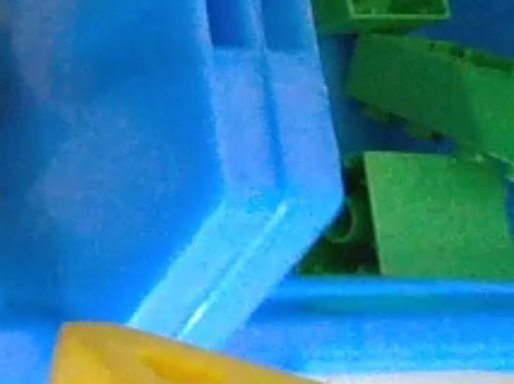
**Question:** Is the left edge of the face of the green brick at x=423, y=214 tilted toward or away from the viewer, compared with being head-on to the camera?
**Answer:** Toward the viewer.

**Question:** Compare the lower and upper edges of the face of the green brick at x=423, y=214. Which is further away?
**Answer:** The upper edge.

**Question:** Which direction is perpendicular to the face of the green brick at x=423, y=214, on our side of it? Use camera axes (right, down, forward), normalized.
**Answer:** [0.59, -0.11, -0.80]

